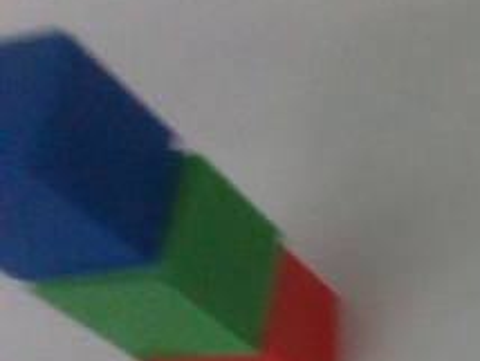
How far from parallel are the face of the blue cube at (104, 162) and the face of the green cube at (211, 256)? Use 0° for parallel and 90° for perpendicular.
1 degree
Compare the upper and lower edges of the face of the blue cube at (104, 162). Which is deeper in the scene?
The upper edge
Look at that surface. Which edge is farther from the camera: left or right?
The right edge
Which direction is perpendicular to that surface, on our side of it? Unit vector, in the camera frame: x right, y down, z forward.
x=0.81, y=-0.21, z=-0.55
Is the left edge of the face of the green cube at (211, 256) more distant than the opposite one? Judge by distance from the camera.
No
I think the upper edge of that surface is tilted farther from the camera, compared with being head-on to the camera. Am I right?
Yes
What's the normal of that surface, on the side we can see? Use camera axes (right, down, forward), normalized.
x=0.81, y=-0.19, z=-0.56
